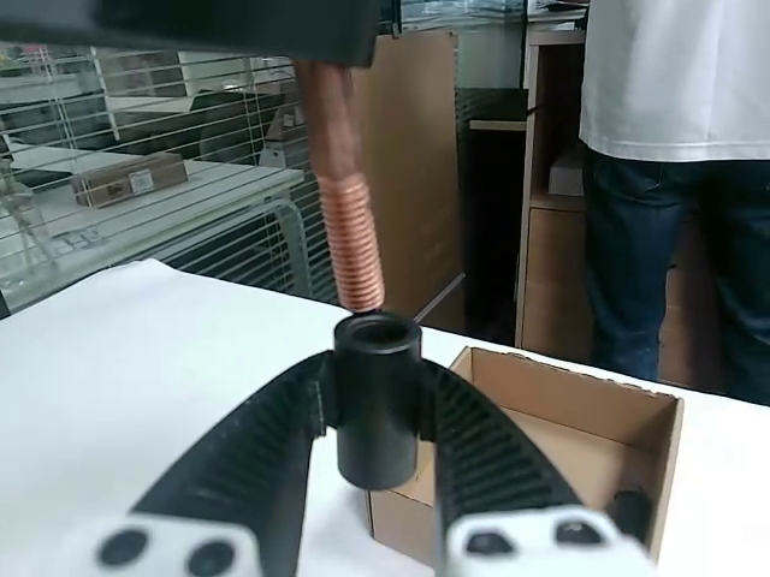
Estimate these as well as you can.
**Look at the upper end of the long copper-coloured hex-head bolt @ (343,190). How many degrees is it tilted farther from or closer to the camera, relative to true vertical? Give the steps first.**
Ends: upper (321,57); lower (363,312)
Axis, lower to upper (right, down, forward): x=-0.11, y=-0.83, z=-0.55
Up: x=-0.07, y=-0.90, z=-0.44
Result: 7° closer.

